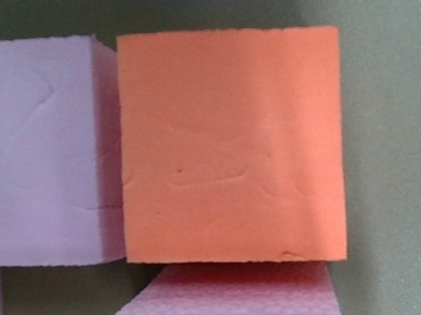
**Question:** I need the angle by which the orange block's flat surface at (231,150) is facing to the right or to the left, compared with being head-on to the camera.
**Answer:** To the left by 9 degrees.

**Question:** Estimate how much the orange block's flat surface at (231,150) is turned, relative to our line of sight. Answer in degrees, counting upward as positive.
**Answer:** 4

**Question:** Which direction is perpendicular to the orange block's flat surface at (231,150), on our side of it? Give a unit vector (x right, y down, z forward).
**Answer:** [-0.21, -0.05, -0.98]

